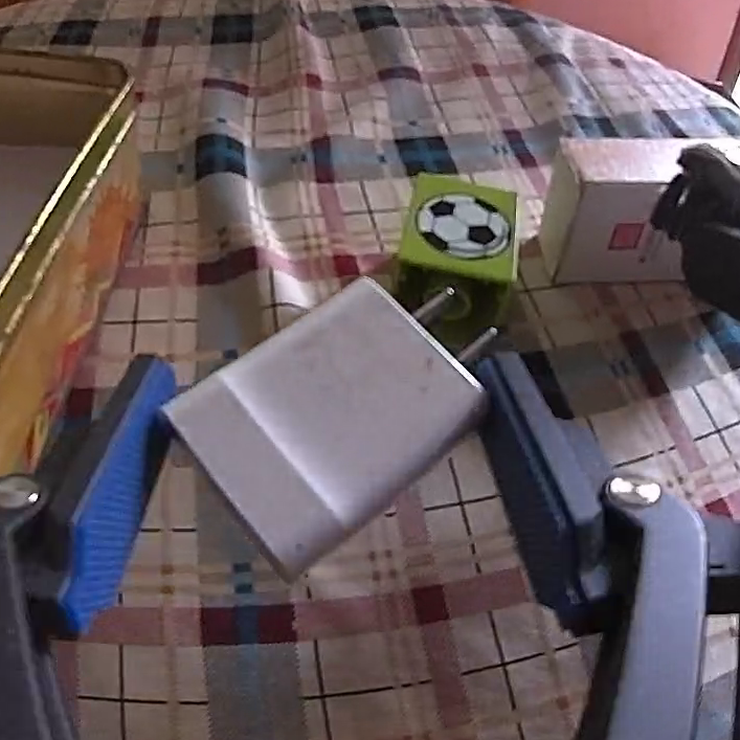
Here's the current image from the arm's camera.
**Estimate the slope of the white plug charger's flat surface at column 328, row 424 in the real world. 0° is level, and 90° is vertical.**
8 deg

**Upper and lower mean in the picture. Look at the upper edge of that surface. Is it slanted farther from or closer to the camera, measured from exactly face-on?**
farther from the camera

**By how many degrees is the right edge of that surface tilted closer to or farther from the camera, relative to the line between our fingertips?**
4 deg farther from the camera

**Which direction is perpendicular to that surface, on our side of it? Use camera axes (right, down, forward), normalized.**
(0.15, -0.44, -0.89)

